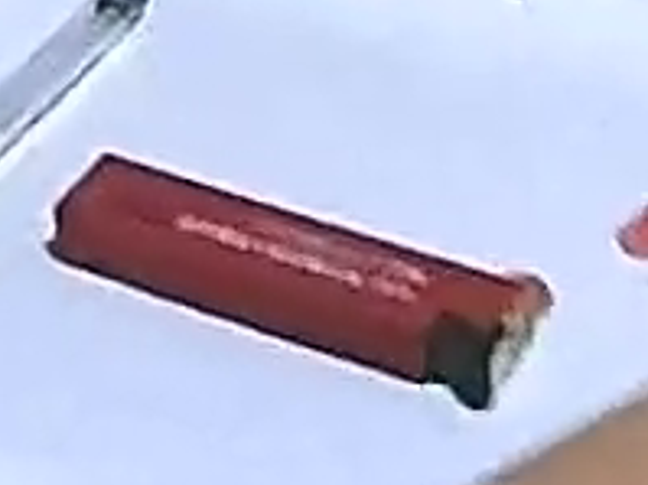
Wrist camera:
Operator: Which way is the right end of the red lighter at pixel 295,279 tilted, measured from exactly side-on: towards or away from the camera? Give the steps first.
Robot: Ends: right 532,357; left 58,197
Axis, left to right (right, down, forward): (0.89, 0.29, -0.36)
Result: Towards the camera
